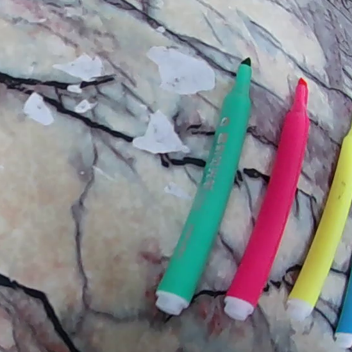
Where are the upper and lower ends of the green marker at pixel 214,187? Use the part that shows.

245,57 and 164,311

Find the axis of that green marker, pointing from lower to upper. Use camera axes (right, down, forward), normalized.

(0.34, -0.86, 0.39)

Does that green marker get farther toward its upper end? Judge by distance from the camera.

yep

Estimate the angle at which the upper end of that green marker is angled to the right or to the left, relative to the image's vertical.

18 degrees to the right

